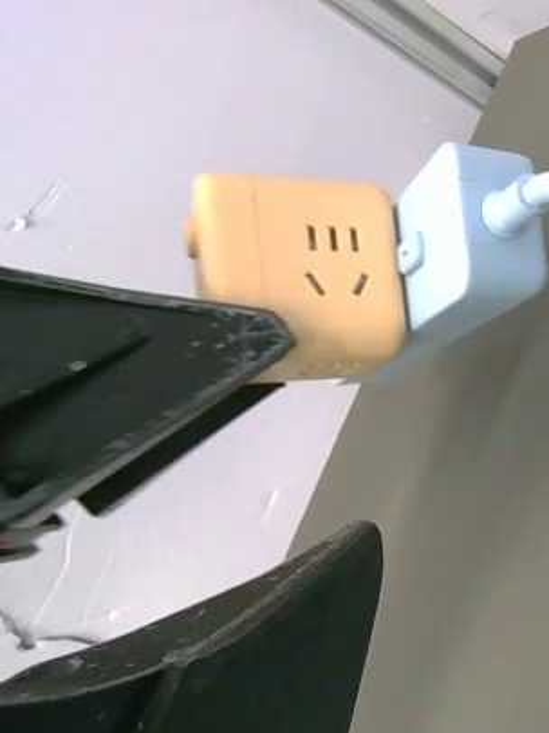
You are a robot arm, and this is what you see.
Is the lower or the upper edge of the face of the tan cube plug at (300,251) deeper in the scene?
the upper edge
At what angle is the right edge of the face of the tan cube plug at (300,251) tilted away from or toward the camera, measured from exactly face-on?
5 degrees away from the camera
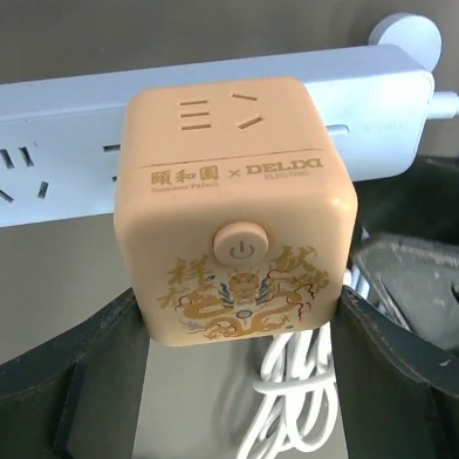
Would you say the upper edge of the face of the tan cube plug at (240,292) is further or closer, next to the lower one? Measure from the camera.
closer
